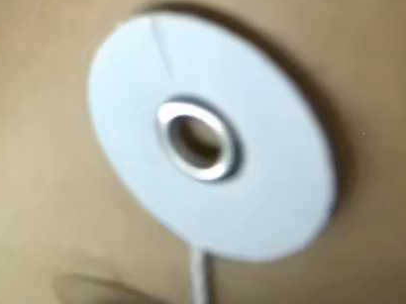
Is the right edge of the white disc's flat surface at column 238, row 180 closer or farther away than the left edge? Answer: closer
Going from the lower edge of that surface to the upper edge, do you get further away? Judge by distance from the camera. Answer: no
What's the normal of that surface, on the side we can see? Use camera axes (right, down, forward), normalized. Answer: x=-0.33, y=0.71, z=-0.62
